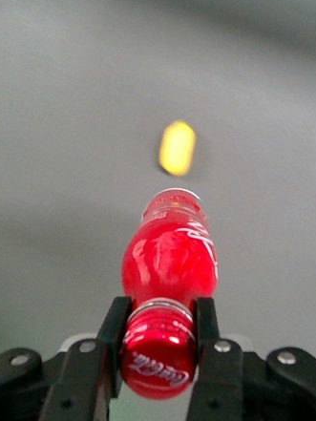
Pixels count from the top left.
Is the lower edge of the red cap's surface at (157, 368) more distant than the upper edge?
yes
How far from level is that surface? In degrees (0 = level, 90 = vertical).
2 deg
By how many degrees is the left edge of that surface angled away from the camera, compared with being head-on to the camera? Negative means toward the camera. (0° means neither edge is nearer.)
4
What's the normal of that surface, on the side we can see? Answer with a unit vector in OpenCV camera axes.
x=-0.07, y=0.21, z=-0.98
